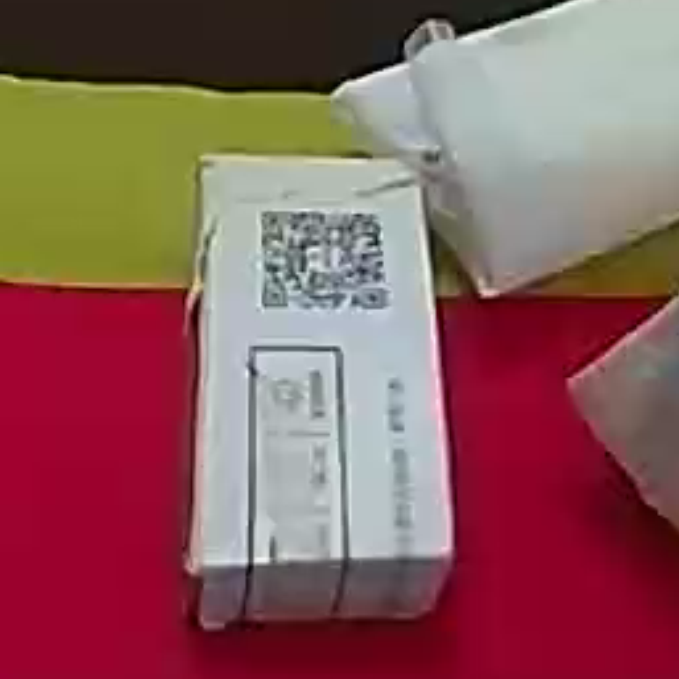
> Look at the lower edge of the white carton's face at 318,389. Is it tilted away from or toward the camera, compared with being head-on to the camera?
Toward.
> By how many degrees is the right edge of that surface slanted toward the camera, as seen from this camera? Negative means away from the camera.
-6
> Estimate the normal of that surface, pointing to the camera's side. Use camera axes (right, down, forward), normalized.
[0.10, -0.57, -0.82]
